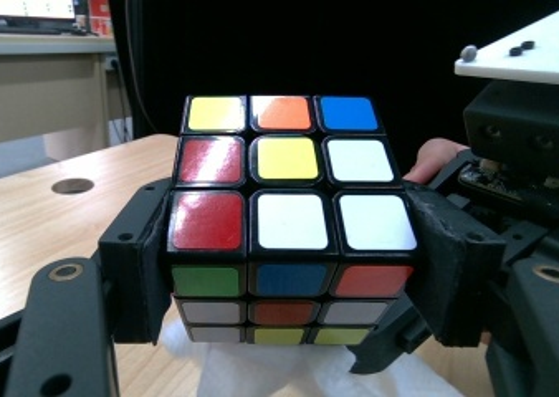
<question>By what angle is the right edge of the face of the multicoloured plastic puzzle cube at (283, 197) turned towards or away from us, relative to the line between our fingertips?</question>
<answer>0 degrees.</answer>
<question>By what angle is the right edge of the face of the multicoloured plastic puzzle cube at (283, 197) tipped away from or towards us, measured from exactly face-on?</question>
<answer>Away by 6 degrees.</answer>
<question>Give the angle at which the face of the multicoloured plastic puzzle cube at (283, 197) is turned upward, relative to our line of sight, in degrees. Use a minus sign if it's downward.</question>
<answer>37</answer>
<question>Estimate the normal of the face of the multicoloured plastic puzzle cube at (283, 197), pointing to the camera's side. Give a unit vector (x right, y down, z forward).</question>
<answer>[0.08, -0.59, -0.80]</answer>
